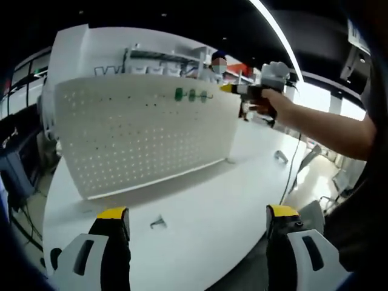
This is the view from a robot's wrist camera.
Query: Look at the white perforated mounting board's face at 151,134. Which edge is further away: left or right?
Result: Right.
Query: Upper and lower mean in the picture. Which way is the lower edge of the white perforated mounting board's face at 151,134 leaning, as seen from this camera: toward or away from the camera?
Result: Away.
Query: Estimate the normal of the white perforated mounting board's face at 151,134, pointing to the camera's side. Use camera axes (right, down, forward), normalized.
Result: [0.60, 0.39, -0.70]
